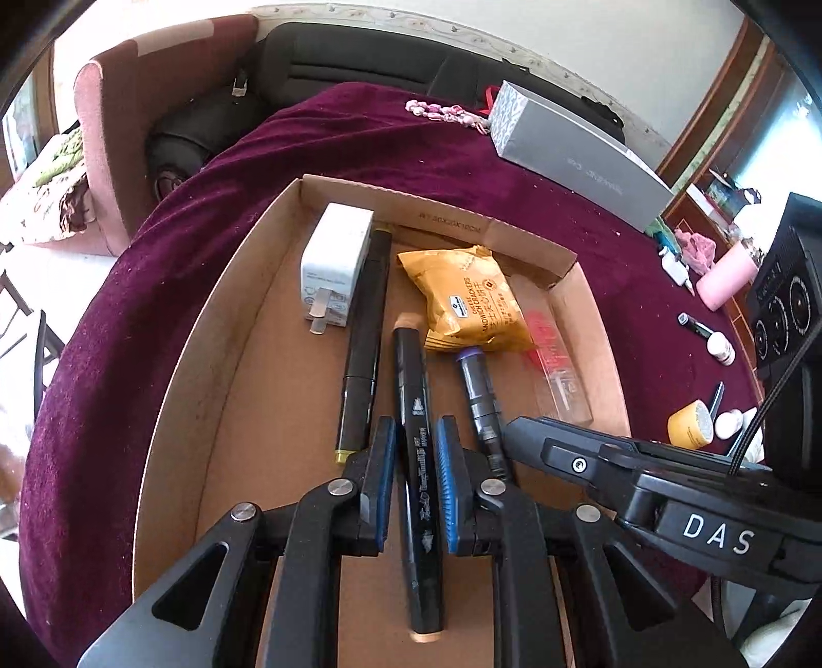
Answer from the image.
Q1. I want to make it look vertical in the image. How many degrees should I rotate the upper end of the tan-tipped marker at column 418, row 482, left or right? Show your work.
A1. Ends: upper column 408, row 323; lower column 428, row 636
Result: Turn it right by 3°

